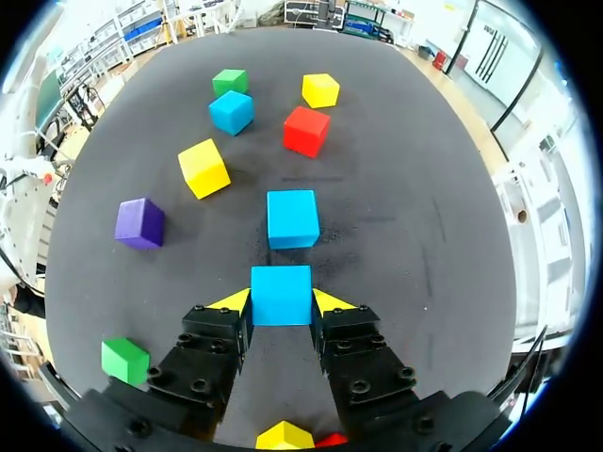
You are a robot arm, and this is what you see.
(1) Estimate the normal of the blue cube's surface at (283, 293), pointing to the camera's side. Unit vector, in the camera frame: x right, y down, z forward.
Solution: x=0.08, y=-0.39, z=-0.92
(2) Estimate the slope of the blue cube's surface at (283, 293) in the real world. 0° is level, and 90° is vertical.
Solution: 4 deg
